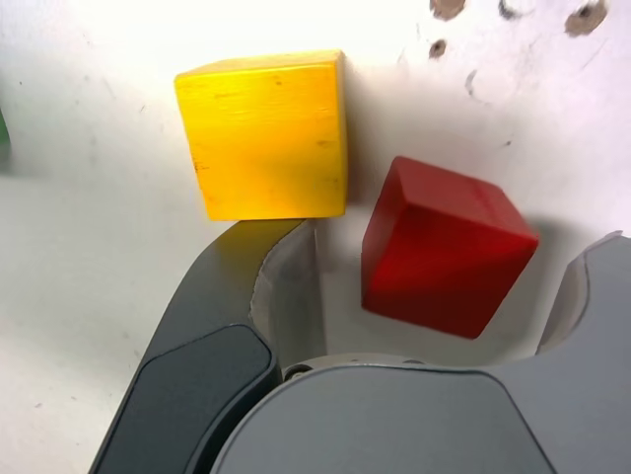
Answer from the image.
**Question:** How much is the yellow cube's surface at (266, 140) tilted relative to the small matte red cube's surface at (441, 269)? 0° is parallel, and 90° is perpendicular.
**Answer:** 2°

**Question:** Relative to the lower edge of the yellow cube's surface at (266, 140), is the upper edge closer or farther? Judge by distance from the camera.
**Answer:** Closer

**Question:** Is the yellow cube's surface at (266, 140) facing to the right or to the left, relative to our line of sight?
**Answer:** Left

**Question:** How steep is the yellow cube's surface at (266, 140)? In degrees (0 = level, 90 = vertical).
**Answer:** 1°

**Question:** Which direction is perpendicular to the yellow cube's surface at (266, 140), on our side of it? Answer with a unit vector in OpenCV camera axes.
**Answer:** (-0.09, 0.51, -0.86)

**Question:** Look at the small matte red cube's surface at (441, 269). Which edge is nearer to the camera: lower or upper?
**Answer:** Upper

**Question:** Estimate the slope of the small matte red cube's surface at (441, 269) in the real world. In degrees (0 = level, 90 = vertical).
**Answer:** 1°

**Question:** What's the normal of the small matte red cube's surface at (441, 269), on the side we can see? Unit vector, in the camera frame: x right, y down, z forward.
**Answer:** (-0.13, 0.49, -0.86)

